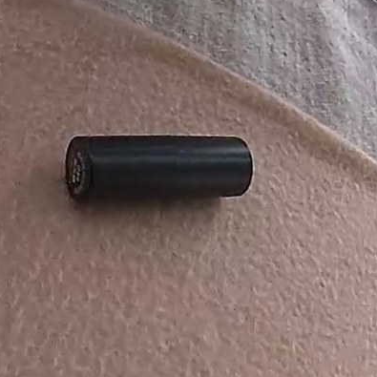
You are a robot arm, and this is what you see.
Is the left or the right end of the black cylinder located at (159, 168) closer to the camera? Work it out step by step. Ends: left (65, 168); right (252, 169)
Axis, right to left (right, down, forward): x=-0.83, y=0.01, z=-0.55
Result: Left
